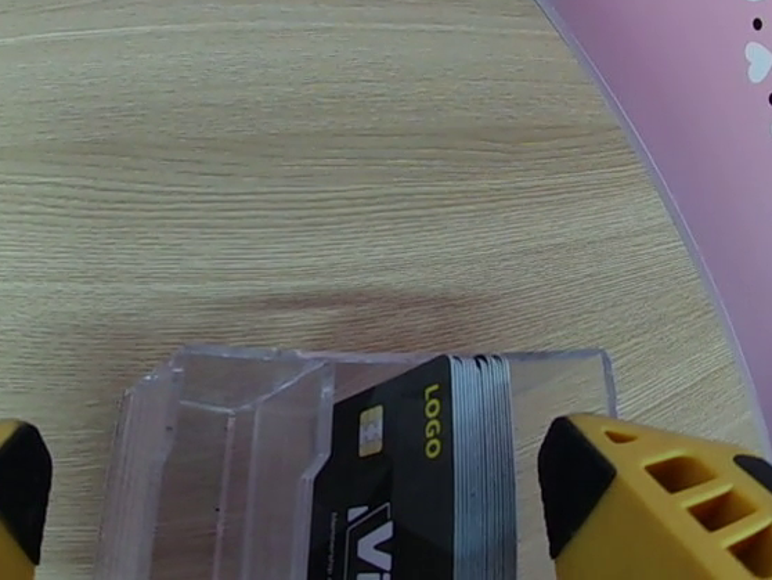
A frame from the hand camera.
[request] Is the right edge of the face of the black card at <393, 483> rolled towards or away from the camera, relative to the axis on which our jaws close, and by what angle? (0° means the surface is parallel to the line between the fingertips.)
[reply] Towards by 55°.
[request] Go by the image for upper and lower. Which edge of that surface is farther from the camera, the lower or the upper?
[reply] Upper.
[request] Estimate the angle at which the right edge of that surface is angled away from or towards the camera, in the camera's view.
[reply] Towards by 47°.
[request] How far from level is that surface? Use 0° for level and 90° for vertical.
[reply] 64°.
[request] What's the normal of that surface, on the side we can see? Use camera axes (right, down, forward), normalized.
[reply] (-0.74, -0.32, -0.59)
